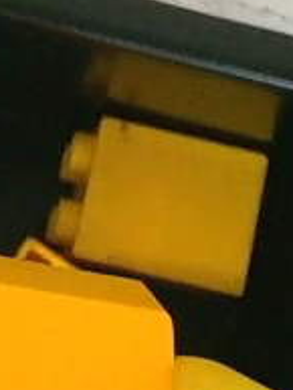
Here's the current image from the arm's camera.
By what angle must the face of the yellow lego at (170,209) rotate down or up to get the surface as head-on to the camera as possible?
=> Turn it down by 4°
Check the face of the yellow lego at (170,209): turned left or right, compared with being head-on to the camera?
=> Right
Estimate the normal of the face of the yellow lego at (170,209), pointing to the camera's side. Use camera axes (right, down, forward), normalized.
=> [0.17, -0.09, -0.98]
